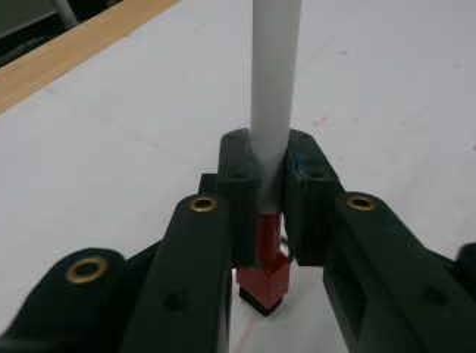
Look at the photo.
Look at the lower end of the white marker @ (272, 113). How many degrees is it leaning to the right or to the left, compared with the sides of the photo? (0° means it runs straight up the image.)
Left by 2°.
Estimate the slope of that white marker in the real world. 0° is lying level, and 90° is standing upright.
67°.
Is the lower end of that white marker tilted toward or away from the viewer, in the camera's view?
Away.
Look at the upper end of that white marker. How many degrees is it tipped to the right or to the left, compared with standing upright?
Right by 2°.
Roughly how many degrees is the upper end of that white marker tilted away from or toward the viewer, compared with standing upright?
Away by 23°.
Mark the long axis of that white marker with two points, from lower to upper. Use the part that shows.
(269, 214) and (275, 0)
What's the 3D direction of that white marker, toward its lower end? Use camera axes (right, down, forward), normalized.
x=0.03, y=0.87, z=0.49
